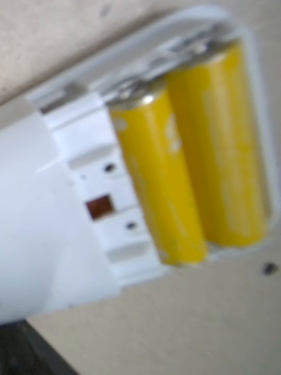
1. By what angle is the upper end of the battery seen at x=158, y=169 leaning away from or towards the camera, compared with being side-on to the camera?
33 degrees towards
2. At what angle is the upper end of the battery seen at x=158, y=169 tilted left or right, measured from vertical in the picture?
16 degrees left
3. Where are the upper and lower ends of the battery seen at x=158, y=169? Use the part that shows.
x=133, y=84 and x=186, y=265
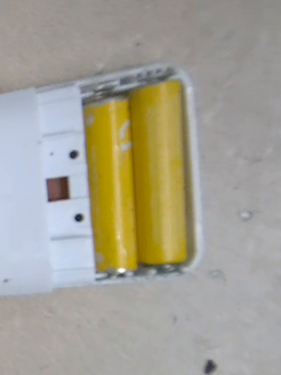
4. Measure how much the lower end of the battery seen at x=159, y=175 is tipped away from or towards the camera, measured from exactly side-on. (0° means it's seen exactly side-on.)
1 degree towards
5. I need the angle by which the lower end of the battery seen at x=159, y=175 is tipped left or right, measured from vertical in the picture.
2 degrees right
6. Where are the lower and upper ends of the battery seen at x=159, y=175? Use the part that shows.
x=163, y=265 and x=156, y=83
